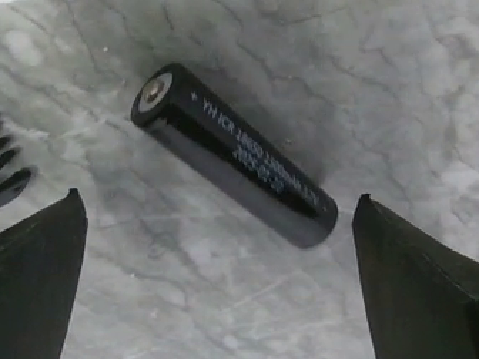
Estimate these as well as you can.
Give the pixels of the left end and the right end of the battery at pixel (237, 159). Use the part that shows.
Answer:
(146, 83) and (328, 235)
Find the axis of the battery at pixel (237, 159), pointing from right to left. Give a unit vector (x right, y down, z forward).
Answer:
(-0.65, -0.53, -0.54)
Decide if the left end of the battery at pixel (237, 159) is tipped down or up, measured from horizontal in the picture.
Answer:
Up.
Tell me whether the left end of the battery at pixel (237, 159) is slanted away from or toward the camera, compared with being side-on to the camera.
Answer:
Toward the camera.
